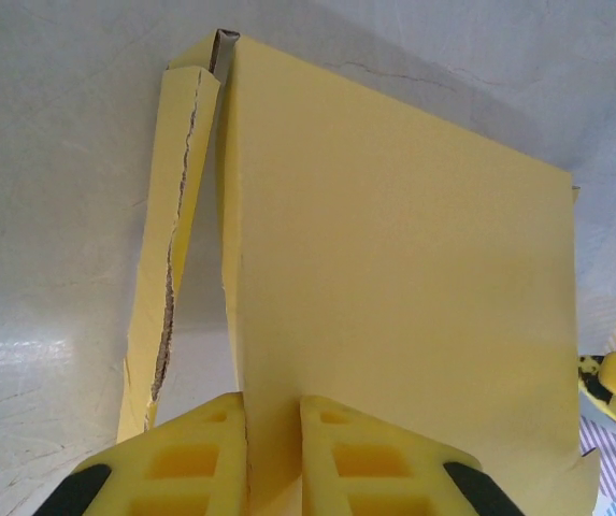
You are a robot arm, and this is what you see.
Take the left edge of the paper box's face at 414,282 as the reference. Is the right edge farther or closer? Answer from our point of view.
farther

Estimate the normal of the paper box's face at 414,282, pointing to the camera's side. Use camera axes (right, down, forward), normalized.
[0.68, -0.02, -0.73]

